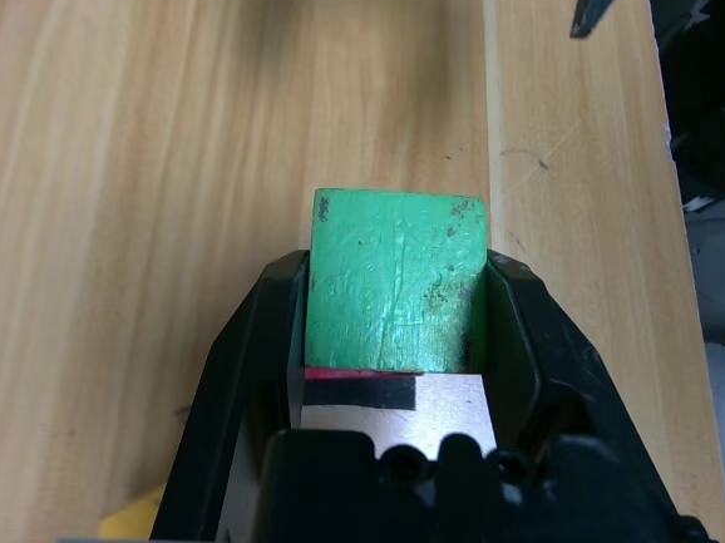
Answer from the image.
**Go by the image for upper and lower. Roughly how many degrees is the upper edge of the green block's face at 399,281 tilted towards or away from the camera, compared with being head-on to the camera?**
Away from the camera by 9°

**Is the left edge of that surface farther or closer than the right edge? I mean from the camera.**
Closer

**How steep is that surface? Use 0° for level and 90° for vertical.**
5°

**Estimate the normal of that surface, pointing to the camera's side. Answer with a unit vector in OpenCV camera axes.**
(0.08, -0.18, -0.98)

